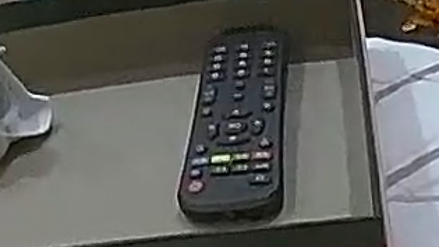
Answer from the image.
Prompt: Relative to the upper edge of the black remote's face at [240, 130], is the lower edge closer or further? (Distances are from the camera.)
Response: Closer.

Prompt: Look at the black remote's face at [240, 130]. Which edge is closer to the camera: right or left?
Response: The right edge.

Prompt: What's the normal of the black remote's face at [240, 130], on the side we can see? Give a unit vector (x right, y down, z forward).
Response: (-0.17, -0.81, -0.57)

